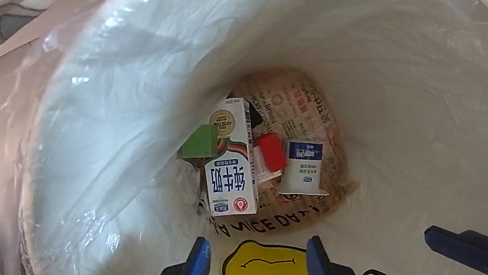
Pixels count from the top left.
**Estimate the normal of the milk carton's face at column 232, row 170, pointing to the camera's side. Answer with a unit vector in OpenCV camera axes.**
x=0.01, y=0.00, z=-1.00

